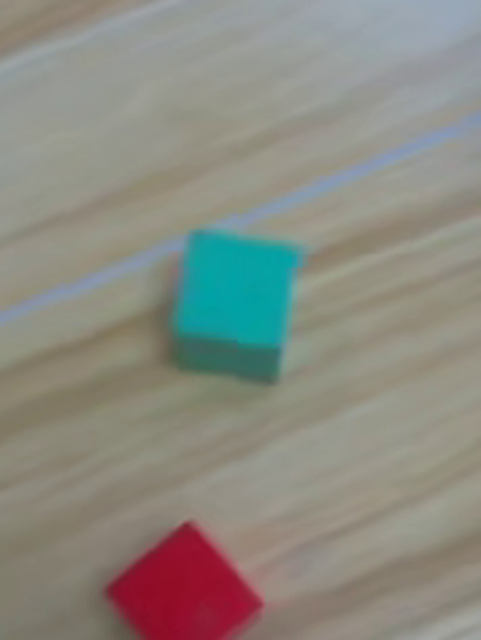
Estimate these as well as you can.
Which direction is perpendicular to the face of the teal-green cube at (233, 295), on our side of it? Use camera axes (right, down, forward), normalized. x=0.00, y=-0.38, z=-0.93
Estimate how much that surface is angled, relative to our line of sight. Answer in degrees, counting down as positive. -23
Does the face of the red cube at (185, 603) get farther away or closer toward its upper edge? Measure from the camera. farther away
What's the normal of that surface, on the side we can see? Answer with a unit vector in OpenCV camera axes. x=0.01, y=-0.42, z=-0.91
